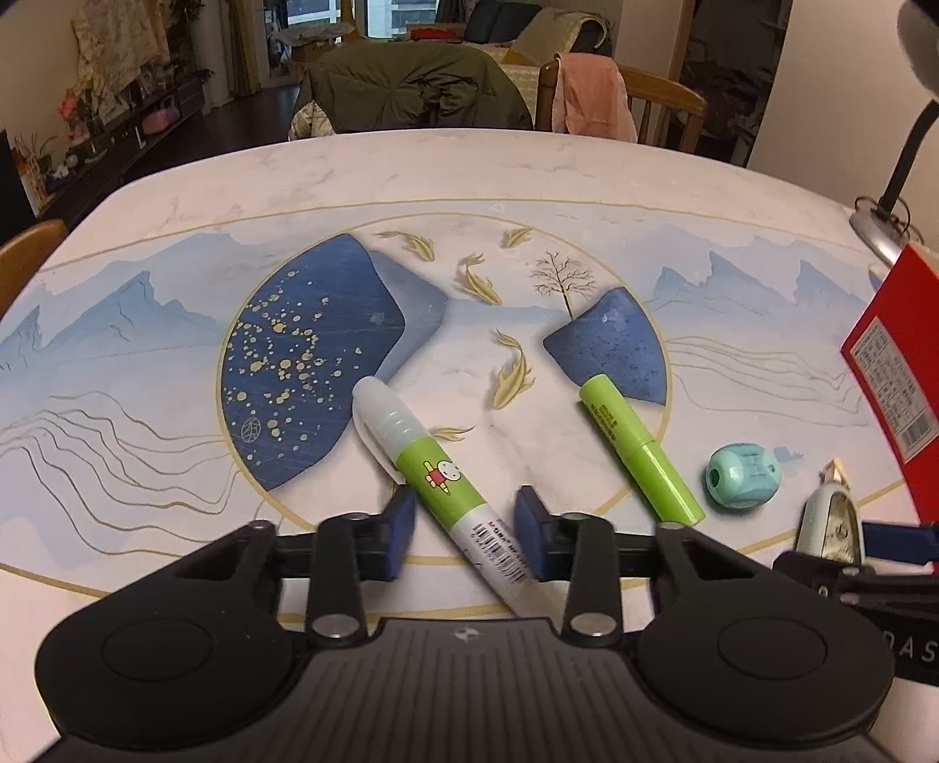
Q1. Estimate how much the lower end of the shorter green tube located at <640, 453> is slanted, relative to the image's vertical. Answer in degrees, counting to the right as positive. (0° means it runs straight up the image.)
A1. 33

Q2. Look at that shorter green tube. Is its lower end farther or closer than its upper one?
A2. Closer.

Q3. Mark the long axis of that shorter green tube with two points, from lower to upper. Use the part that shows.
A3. <688, 529> and <589, 378>

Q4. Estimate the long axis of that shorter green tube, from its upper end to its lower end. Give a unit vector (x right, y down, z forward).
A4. x=0.40, y=0.74, z=-0.54

